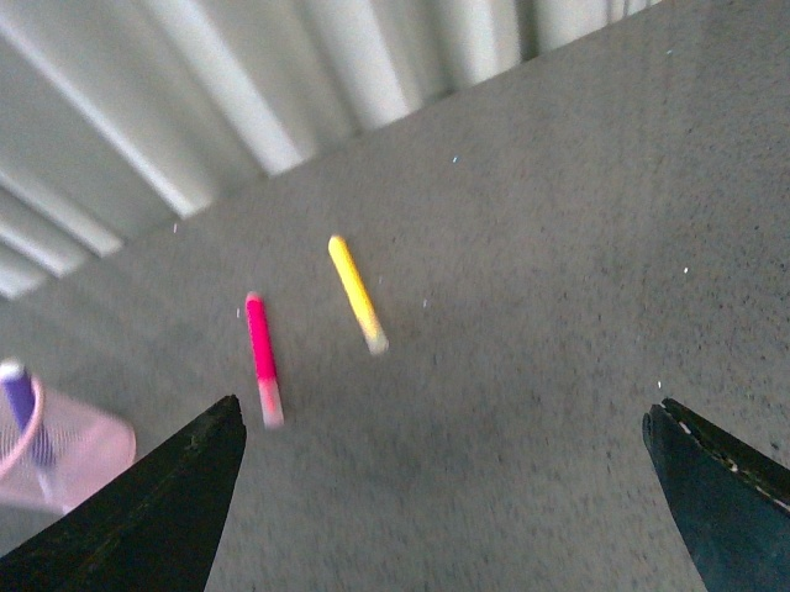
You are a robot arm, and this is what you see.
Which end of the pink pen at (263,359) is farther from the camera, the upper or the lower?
Upper
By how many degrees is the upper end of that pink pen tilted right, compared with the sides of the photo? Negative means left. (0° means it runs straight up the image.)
-9
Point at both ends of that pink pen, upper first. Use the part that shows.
(252,292) and (274,427)
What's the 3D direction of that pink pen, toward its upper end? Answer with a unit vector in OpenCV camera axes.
[-0.29, -0.73, 0.62]
